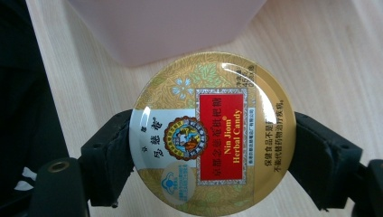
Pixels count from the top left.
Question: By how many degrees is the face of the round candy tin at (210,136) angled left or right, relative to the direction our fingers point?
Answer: 0°

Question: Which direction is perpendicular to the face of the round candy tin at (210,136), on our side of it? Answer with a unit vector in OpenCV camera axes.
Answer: (0.01, 0.06, -1.00)

